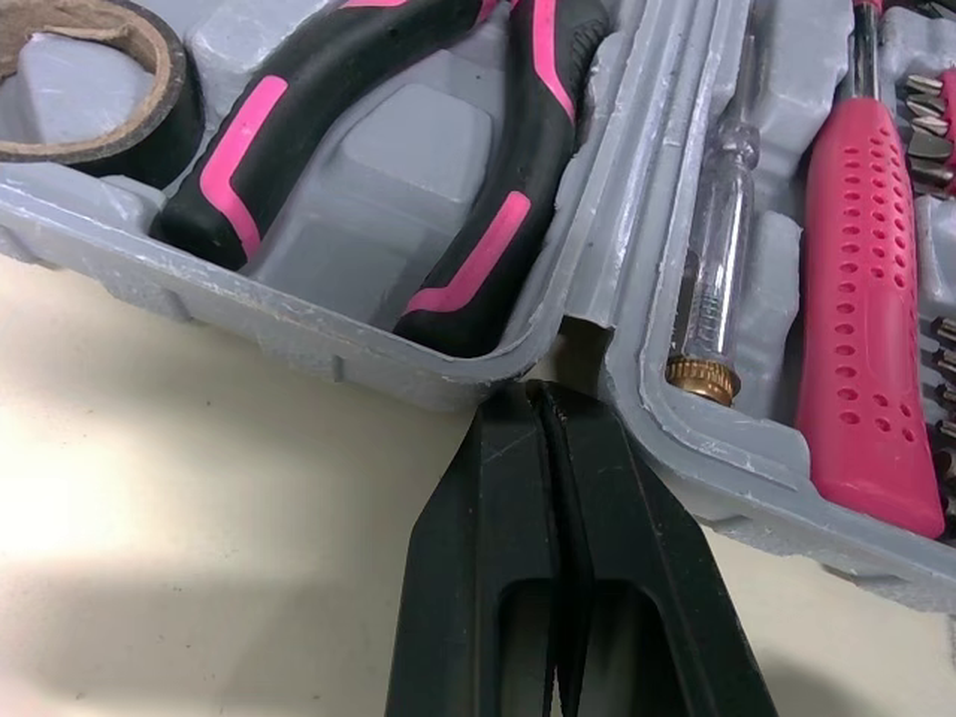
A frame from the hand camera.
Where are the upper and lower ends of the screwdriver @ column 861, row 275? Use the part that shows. column 852, row 1 and column 868, row 530
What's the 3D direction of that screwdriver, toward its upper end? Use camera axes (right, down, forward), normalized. (0.30, -0.82, 0.49)
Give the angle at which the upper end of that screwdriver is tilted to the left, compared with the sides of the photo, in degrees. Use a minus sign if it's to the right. 2
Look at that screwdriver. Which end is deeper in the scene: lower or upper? upper
